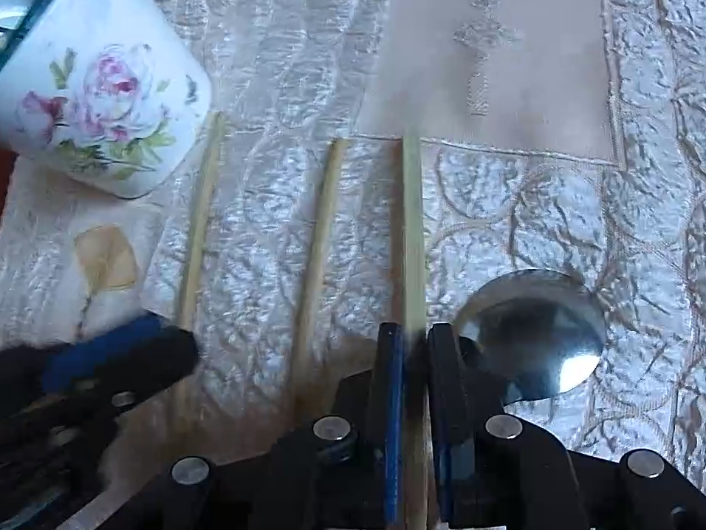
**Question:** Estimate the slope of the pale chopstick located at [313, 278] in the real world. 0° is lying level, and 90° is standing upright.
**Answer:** 1°

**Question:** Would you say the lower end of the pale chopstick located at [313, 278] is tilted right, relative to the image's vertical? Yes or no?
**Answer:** no

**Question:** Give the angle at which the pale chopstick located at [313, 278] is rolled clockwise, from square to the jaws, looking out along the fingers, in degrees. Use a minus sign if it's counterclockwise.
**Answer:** 7

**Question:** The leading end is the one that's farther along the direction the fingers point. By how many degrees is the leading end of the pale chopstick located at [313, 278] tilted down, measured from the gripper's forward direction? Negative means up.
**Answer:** -53

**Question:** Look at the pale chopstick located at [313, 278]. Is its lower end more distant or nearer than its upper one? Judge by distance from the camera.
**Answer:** nearer

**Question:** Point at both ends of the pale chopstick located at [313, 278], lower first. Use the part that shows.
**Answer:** [292, 420] and [339, 137]

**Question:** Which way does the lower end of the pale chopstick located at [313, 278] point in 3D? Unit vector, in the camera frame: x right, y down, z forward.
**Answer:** [-0.14, 0.95, -0.27]

